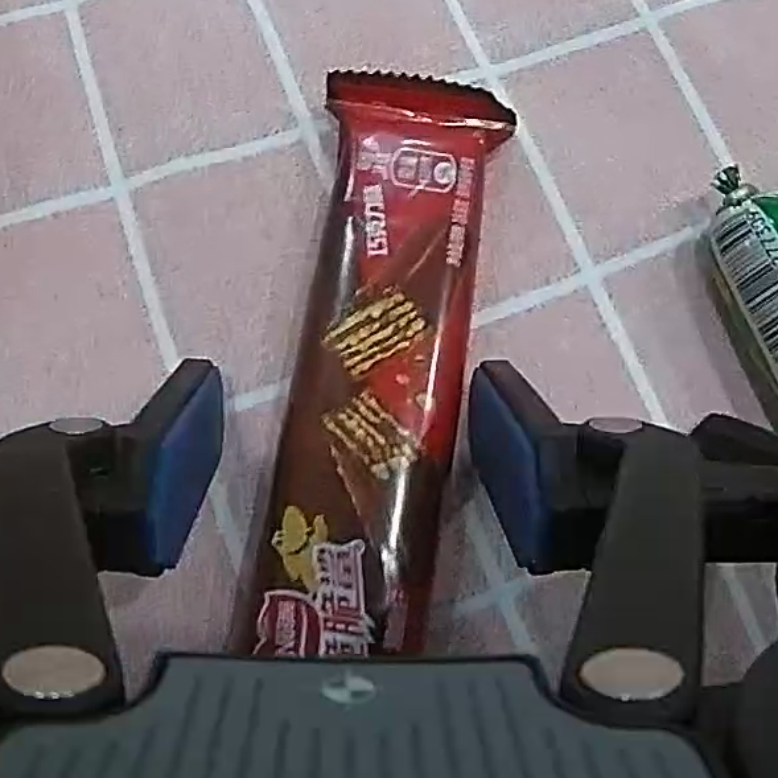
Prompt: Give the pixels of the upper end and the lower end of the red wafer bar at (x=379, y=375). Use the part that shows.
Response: (x=428, y=77) and (x=326, y=670)

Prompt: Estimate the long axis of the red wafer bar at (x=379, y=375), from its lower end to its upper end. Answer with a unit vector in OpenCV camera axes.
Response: [0.16, -0.95, 0.26]

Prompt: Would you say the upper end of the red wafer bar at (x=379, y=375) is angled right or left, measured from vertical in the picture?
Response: right

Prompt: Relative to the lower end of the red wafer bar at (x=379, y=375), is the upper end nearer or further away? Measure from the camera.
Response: further away

